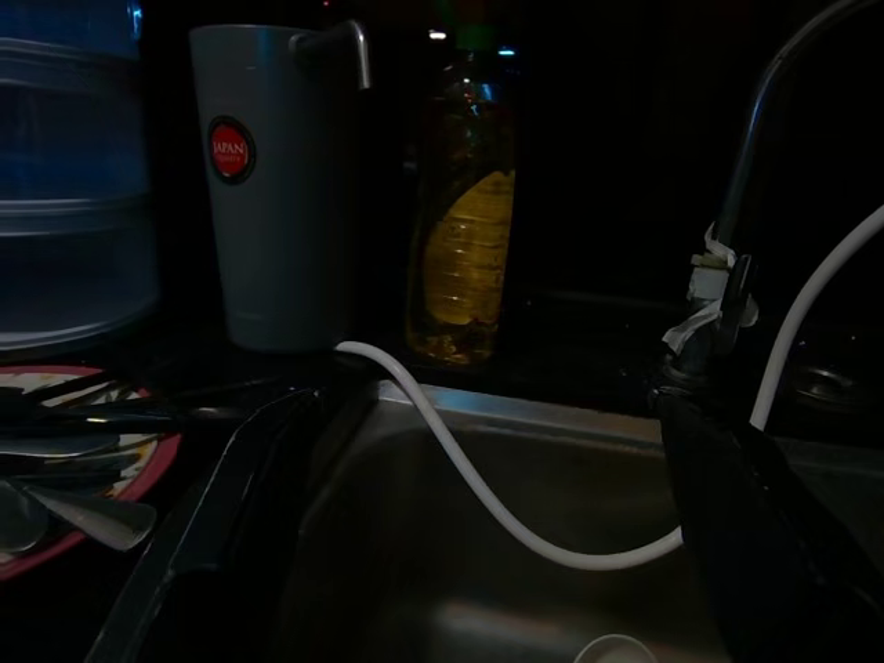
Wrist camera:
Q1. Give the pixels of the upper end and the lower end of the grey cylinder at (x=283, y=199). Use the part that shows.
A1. (x=267, y=25) and (x=298, y=352)

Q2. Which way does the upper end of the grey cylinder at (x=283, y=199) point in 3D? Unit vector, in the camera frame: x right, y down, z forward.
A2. (0.00, -0.92, -0.38)

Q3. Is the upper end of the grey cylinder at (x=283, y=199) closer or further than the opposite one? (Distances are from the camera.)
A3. Closer.

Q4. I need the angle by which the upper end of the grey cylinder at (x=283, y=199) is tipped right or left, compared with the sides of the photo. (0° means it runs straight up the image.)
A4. Left by 6°.

